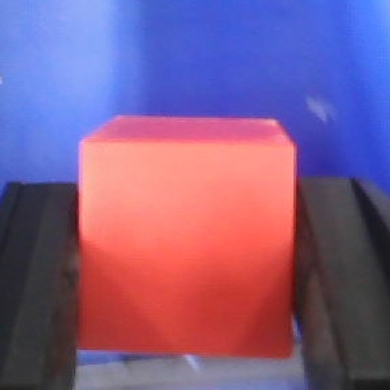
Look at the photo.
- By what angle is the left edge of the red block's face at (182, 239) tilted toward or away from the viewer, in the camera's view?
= away from the viewer by 1°
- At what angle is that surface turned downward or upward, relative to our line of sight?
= downward by 20°
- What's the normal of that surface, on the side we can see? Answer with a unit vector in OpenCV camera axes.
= (0.00, 0.29, -0.96)
